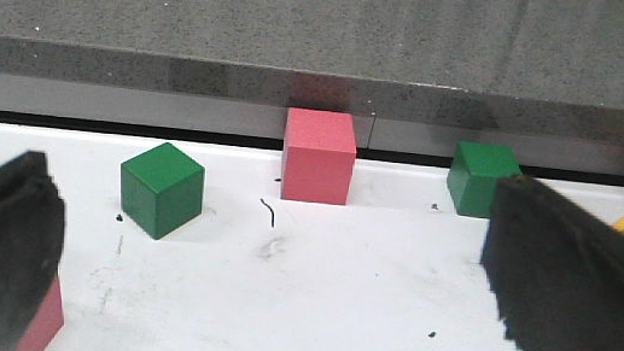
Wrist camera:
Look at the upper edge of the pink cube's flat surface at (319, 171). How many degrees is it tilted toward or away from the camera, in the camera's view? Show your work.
Normal (right, down, forward): (0.01, 0.65, -0.76)
Result: toward by 40°
